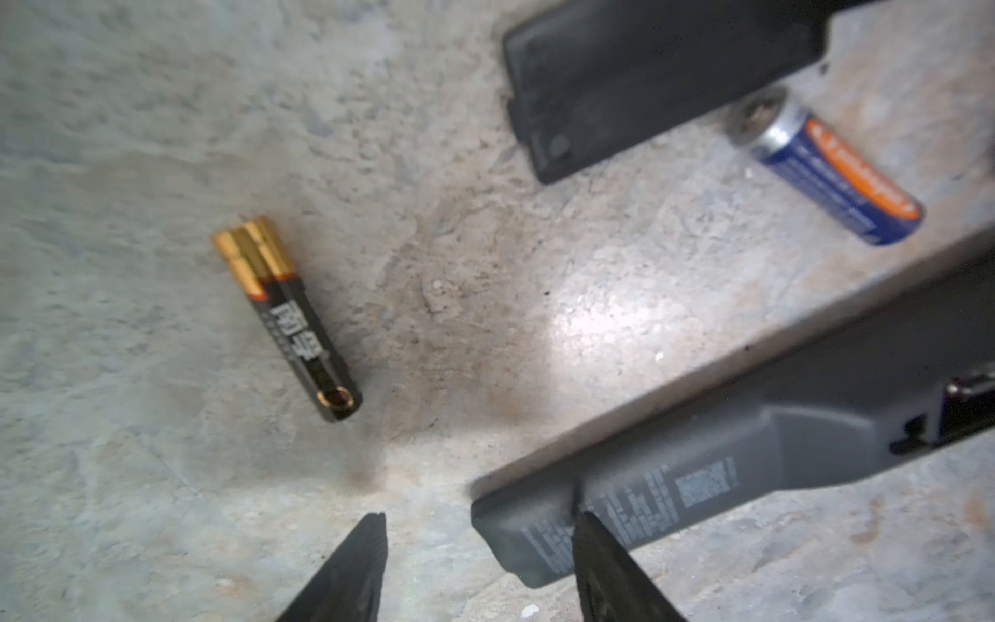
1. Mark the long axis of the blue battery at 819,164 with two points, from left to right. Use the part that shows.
740,104 and 911,234
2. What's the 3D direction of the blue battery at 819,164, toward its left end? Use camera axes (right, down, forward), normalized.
[-0.89, -0.38, -0.26]
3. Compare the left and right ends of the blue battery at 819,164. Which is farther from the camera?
the right end
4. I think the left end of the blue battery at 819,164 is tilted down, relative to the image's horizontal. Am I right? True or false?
false
